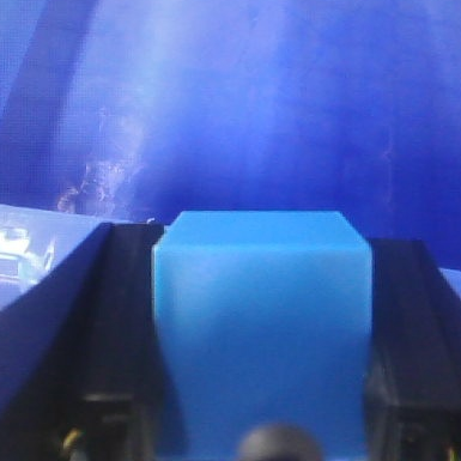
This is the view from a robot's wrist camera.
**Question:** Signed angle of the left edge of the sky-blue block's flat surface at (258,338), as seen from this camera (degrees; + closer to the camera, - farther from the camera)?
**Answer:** 3

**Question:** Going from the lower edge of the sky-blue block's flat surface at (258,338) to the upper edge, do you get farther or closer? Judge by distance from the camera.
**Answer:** closer

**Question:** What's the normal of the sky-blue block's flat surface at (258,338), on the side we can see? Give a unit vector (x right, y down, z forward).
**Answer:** [0.01, 0.23, -0.97]

